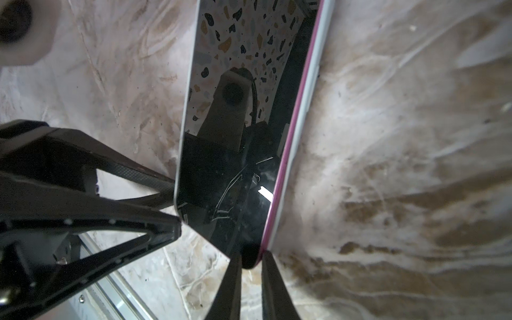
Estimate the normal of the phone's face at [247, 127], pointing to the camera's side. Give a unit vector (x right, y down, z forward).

[-0.41, 0.11, -0.91]

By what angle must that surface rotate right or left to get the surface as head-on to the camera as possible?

Turn it 27 degrees right

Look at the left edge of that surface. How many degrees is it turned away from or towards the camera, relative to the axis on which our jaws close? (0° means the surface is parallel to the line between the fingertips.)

26 degrees away

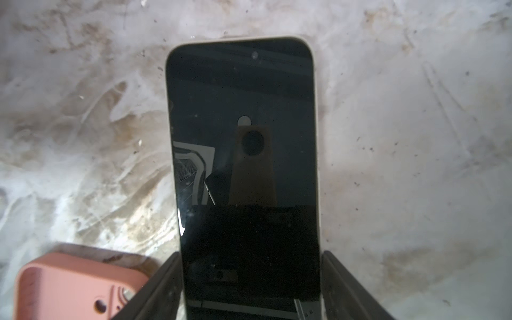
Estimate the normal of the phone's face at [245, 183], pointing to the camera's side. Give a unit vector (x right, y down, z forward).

[-0.02, 0.04, -1.00]

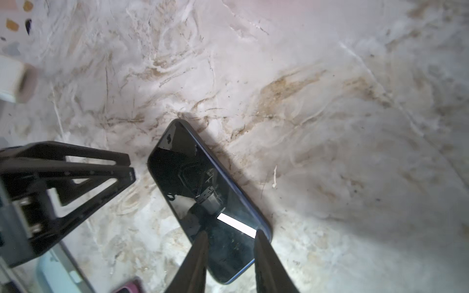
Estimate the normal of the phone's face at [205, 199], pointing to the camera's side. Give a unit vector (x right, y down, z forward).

[-0.39, -0.06, -0.92]

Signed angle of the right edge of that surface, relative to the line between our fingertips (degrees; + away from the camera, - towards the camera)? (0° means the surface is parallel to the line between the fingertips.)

-25

